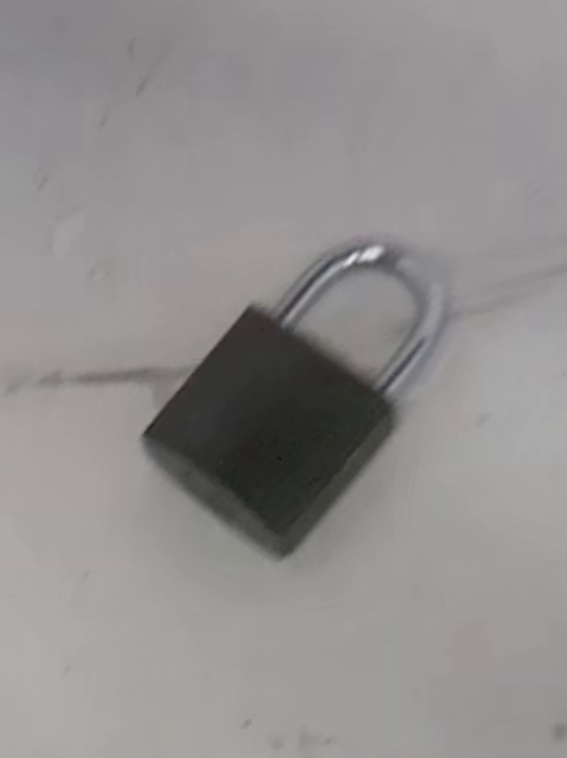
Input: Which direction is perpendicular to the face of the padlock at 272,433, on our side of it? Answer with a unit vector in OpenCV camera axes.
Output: x=-0.04, y=-0.54, z=-0.84
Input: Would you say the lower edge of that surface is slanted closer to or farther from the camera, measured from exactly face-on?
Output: closer
